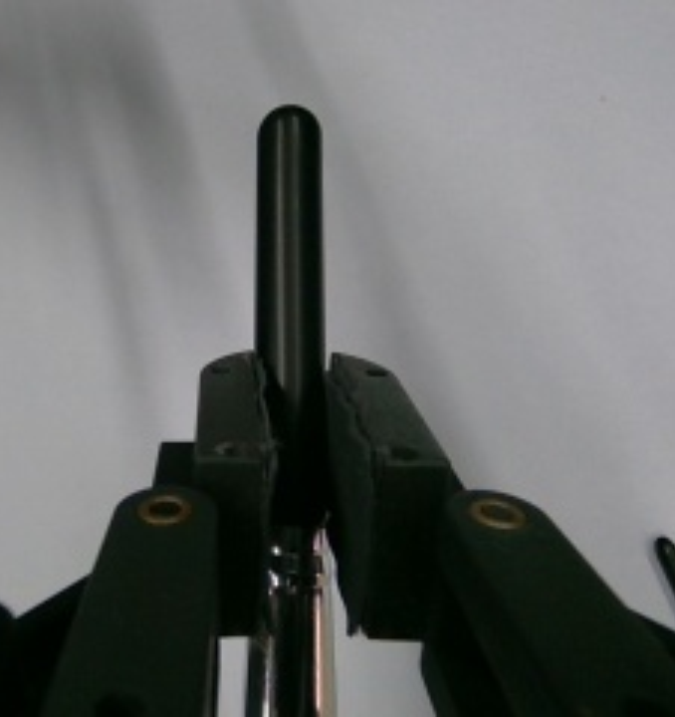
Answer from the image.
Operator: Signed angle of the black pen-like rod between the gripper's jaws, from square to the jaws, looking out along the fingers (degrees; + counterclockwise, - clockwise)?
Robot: 0
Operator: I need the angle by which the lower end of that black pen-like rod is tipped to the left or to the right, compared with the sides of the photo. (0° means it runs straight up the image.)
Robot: Right by 2°
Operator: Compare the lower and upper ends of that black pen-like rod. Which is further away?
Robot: Upper
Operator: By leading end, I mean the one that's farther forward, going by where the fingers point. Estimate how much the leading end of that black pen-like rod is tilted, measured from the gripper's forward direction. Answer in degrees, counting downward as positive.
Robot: -59
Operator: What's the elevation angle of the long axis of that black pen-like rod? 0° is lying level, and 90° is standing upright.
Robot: 11°
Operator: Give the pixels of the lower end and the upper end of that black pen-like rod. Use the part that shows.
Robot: (299,524) and (288,108)
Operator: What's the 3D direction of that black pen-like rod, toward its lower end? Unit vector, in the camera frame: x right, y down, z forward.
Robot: [0.04, 0.97, -0.22]
